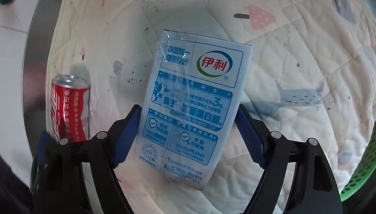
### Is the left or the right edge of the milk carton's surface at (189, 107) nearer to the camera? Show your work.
Normal (right, down, forward): (-0.35, 0.12, -0.93)
Result: right

